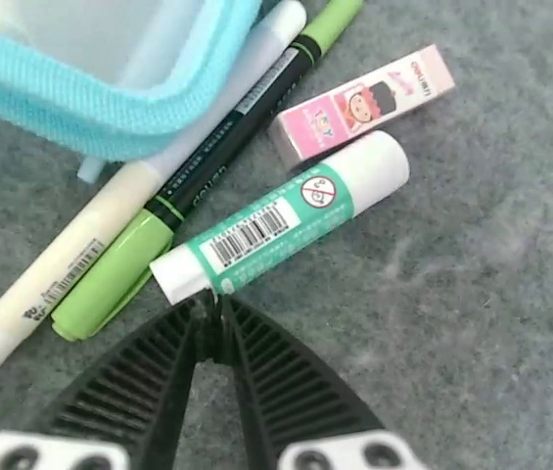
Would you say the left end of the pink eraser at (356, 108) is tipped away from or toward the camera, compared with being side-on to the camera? Toward
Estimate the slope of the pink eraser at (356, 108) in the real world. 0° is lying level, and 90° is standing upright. 1 degree
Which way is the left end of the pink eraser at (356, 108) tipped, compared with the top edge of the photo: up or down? Down
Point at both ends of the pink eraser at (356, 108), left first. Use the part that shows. (276, 148) and (446, 63)
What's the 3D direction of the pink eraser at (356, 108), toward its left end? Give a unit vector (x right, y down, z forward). (-0.85, 0.47, -0.26)
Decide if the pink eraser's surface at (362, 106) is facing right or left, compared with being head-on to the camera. Right
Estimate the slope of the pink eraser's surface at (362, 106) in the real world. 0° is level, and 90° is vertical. 2 degrees
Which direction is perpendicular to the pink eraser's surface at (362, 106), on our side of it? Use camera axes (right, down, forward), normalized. (0.27, -0.05, -0.96)
